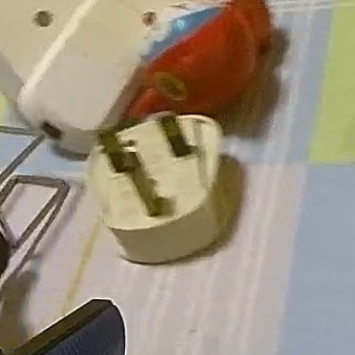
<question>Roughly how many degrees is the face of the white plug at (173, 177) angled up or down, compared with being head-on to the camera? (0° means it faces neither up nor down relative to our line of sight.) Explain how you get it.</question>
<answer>Normal (right, down, forward): [-0.27, -0.64, -0.72]
Result: up by 42°</answer>
